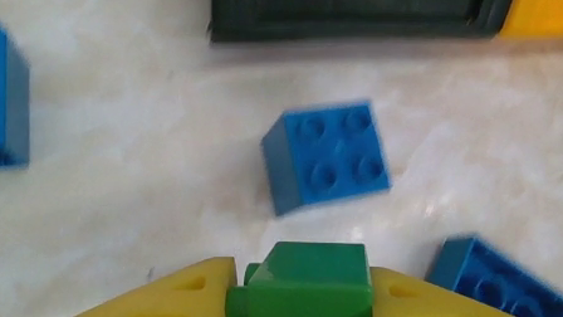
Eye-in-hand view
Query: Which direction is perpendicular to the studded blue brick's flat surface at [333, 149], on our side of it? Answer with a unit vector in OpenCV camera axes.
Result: x=0.21, y=-0.18, z=-0.96
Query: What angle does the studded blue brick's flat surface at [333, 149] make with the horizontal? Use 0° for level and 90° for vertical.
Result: 2 deg
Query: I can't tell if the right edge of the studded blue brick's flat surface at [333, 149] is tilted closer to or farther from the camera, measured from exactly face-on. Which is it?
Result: Farther from the camera
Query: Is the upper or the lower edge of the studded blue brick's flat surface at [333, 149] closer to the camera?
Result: The lower edge
